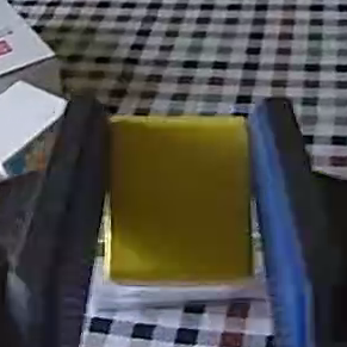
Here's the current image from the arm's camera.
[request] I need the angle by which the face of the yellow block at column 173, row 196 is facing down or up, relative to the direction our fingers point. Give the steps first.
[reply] Normal (right, down, forward): (-0.02, 0.08, -1.00)
Fingers: (-0.01, -0.56, 0.83)
Result: 29 degrees up
